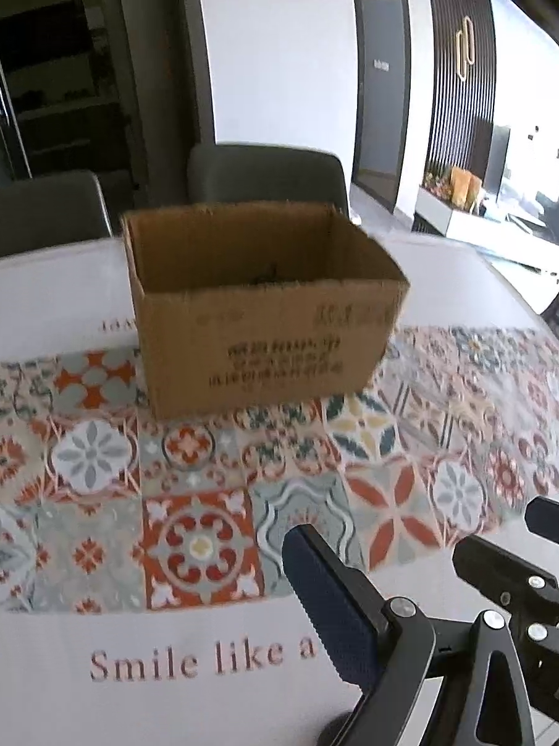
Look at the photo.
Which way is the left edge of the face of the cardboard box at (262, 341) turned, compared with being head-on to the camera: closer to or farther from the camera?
Closer.
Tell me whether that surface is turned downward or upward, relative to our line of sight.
Down.
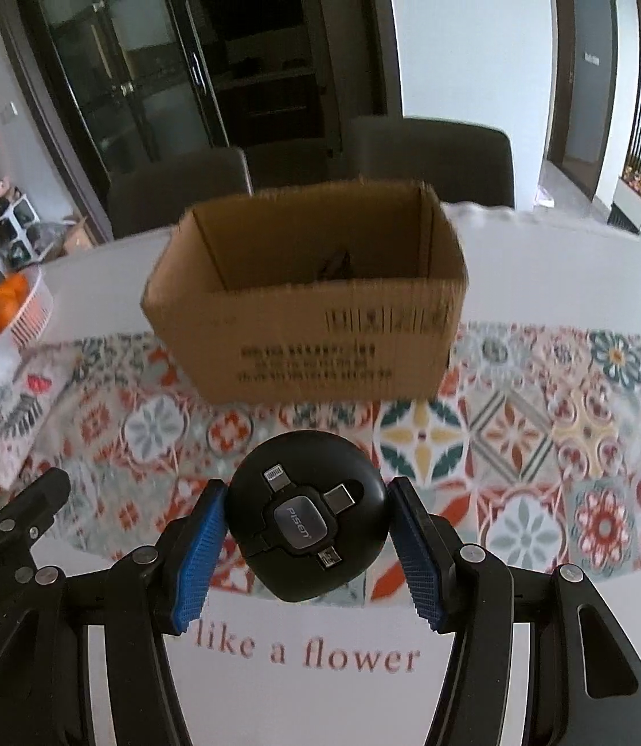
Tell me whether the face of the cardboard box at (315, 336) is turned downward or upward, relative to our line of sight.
Down.
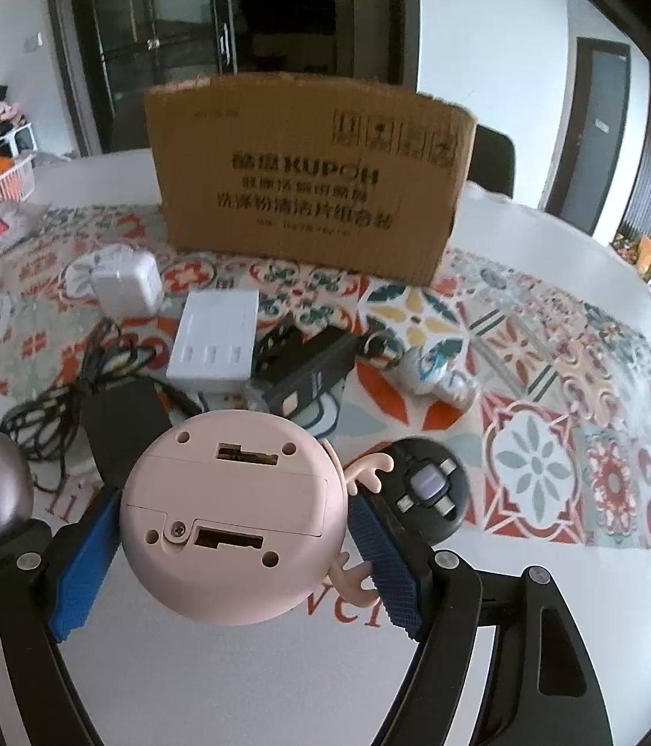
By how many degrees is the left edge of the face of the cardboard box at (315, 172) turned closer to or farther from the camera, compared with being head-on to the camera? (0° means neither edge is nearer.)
8 degrees farther.
